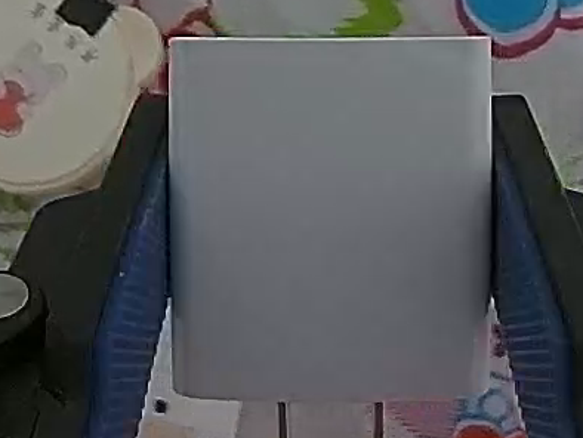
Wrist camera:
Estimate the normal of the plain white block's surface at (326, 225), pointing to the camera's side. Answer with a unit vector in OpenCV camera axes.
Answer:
(-0.06, 0.17, -0.98)
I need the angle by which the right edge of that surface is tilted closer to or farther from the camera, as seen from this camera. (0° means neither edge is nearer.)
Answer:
1 deg closer
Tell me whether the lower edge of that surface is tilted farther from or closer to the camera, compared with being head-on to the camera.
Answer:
farther
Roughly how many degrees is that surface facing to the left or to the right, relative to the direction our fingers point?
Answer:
2 deg left
